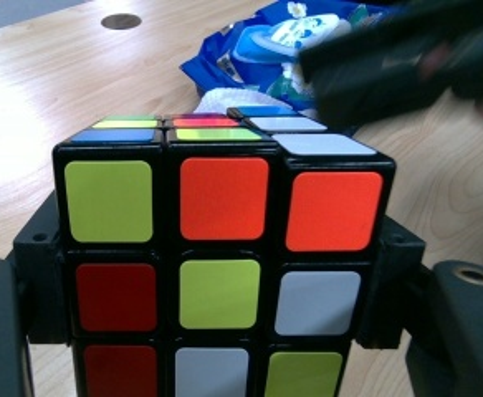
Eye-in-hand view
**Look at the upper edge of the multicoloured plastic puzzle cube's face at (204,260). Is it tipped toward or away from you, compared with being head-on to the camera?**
toward me

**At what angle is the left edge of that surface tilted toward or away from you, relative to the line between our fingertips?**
away from me by 3°

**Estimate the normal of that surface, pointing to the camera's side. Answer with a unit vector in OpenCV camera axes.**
(0.15, 0.27, -0.95)

